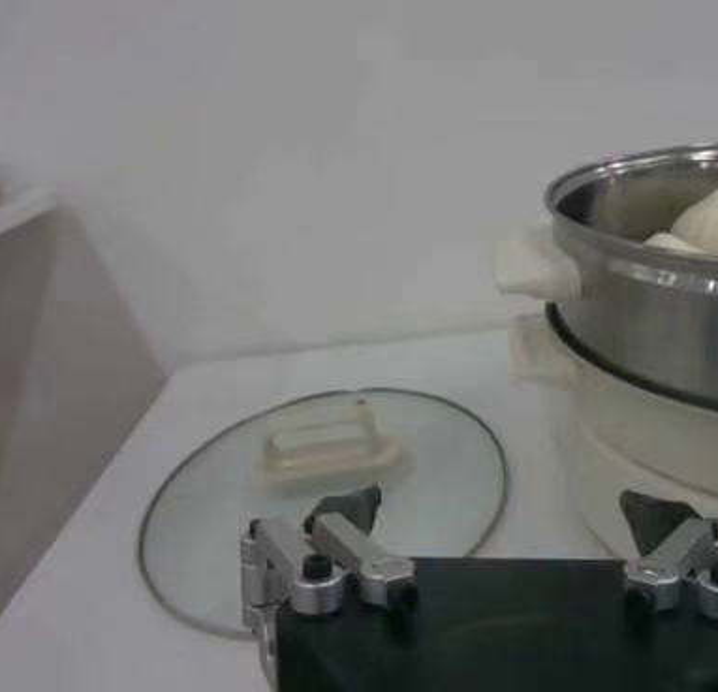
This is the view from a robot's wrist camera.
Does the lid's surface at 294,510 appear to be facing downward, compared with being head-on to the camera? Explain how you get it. Normal (right, down, forward): [-0.15, -0.88, -0.45]
Result: Nope.
